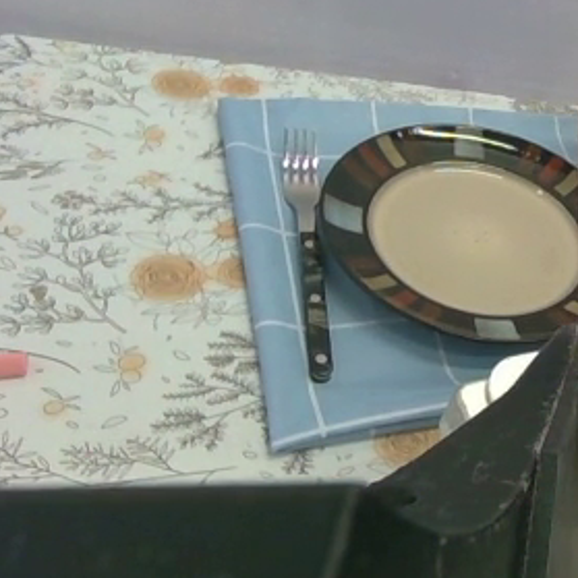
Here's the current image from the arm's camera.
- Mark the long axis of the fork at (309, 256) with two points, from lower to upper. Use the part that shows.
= (322, 382) and (296, 129)
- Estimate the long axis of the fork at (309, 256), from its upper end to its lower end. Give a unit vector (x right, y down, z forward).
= x=0.06, y=0.75, z=-0.66
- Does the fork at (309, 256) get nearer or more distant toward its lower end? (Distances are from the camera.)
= Nearer
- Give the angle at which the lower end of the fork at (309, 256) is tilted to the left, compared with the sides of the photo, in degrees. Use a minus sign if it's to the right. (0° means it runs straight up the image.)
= -6
